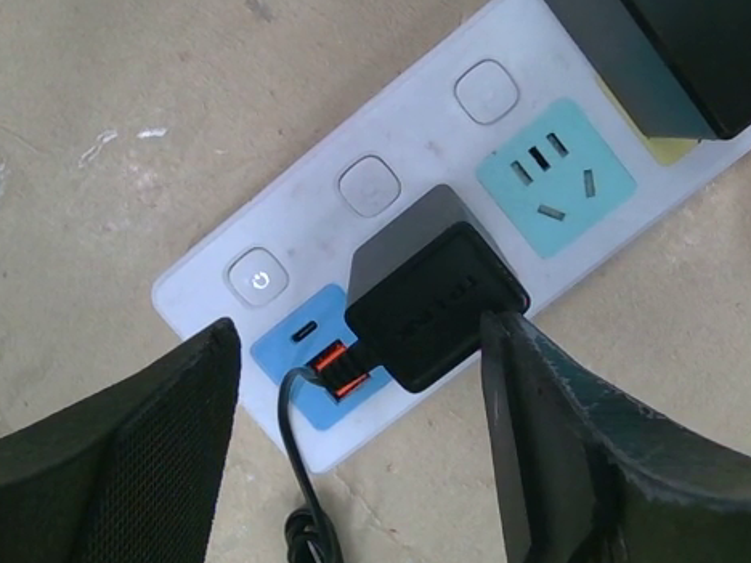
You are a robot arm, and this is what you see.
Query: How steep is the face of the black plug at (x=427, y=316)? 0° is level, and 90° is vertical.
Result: 3°
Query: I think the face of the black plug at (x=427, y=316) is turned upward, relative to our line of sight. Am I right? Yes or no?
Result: No
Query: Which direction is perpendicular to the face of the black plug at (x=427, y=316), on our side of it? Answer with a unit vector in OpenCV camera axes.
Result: [-0.09, 0.28, -0.96]
